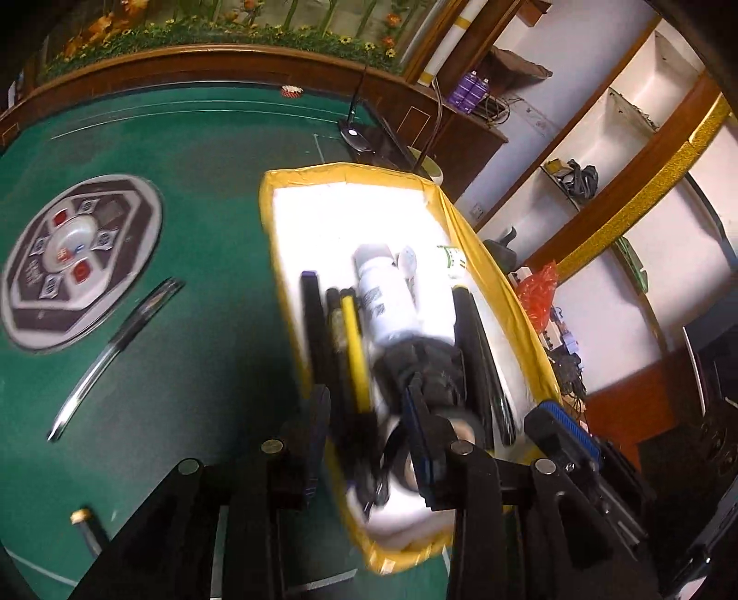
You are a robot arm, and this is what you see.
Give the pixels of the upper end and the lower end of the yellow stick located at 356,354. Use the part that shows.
346,295 and 365,412
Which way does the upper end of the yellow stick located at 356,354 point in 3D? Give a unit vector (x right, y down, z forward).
x=-0.17, y=-0.85, z=0.50
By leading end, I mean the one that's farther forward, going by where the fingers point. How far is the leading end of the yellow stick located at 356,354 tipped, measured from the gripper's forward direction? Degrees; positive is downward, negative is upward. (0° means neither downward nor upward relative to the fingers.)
-47
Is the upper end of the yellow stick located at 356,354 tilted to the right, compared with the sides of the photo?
No
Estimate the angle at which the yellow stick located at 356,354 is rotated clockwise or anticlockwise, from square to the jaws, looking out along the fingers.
13° anticlockwise
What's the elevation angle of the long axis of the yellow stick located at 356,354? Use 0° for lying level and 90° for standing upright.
1°
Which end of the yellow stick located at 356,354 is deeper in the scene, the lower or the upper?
The upper end
